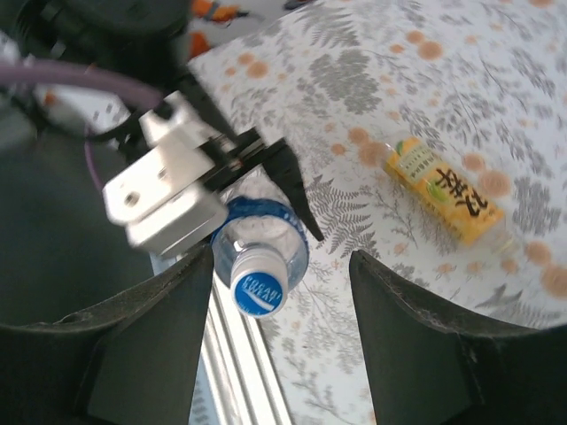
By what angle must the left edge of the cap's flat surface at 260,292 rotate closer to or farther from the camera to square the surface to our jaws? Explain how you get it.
Normal (right, down, forward): x=0.39, y=0.01, z=-0.92
Line between the fingertips: x=1.00, y=0.00, z=-0.01
Result: Turn it farther from the camera by 23 degrees
